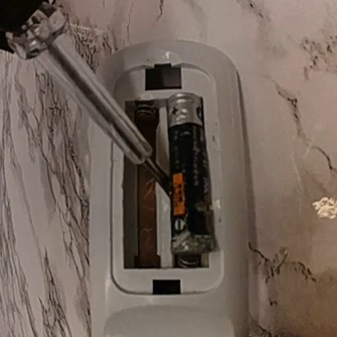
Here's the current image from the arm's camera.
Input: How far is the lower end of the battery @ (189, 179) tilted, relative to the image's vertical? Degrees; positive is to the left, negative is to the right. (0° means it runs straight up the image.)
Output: -4
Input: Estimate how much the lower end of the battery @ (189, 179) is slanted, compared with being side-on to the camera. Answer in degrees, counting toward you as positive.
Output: 16
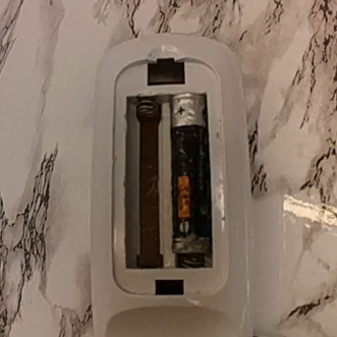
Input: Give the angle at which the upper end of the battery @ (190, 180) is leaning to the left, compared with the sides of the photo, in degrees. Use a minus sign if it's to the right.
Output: 1
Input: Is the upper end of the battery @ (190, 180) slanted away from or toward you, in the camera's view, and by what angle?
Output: 10 degrees away
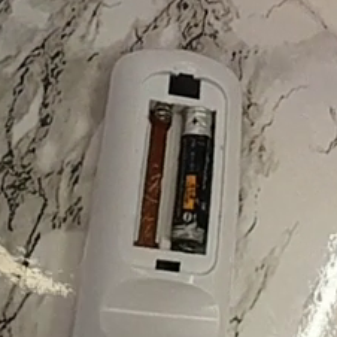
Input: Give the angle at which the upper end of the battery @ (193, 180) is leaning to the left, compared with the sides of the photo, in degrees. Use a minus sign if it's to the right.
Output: -5
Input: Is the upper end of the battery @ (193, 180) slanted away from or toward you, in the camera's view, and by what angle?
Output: 18 degrees away
